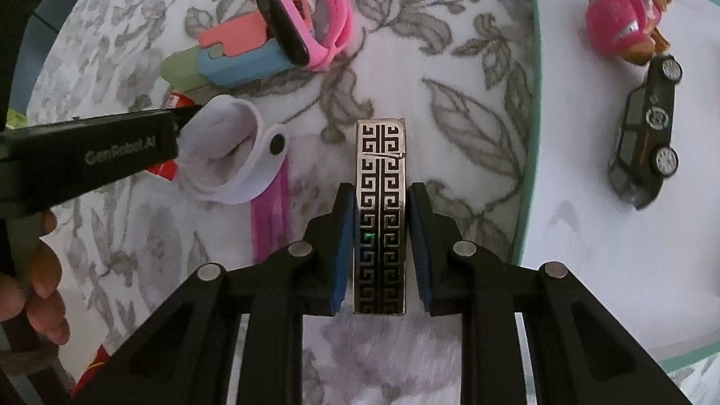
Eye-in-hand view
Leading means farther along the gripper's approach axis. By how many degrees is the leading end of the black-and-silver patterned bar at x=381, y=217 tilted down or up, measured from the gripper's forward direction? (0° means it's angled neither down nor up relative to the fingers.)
up by 54°
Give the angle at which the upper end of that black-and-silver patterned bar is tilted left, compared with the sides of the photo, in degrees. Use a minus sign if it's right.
-1
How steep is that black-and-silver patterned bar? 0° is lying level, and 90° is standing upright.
0°
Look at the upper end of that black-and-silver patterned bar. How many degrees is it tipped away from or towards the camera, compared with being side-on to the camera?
away from the camera by 2°
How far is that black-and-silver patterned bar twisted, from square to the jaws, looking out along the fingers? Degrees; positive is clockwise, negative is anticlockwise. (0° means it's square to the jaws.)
1
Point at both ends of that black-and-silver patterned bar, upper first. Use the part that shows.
x=382, y=118 and x=379, y=315
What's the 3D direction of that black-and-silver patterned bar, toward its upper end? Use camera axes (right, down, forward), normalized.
x=0.03, y=-1.00, z=0.08
